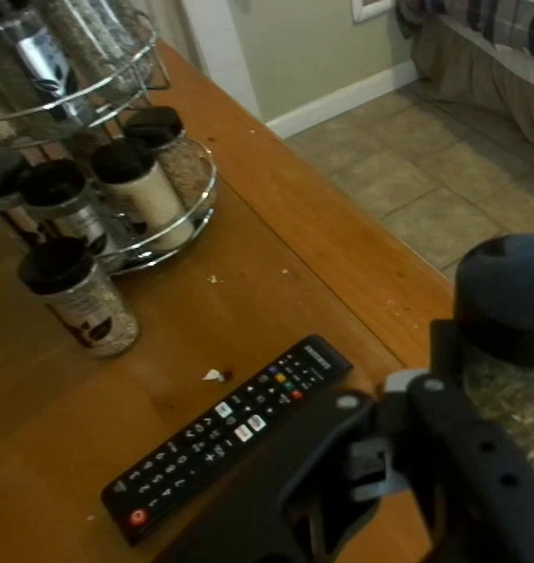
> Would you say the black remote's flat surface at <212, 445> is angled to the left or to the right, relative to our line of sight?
left
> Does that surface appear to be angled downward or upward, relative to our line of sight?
up
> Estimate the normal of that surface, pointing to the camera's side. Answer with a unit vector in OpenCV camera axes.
[-0.23, -0.65, -0.72]
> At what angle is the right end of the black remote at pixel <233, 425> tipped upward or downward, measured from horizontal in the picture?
39 deg up
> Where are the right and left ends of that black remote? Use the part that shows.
<334, 344> and <111, 522>
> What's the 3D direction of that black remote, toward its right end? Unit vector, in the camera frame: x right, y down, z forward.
[0.79, -0.56, 0.25]
